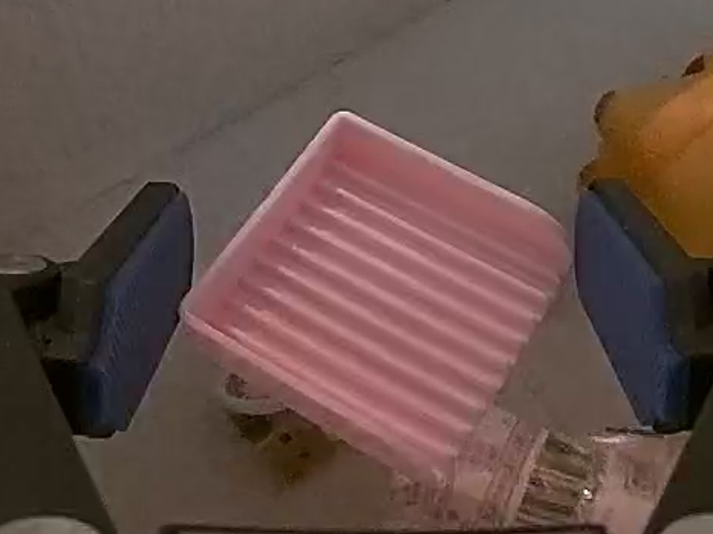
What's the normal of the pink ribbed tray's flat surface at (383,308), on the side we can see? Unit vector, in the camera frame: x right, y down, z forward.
x=-0.07, y=-0.39, z=-0.92

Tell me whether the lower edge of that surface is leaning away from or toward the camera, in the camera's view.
toward the camera

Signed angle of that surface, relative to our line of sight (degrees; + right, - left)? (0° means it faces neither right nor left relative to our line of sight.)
-3

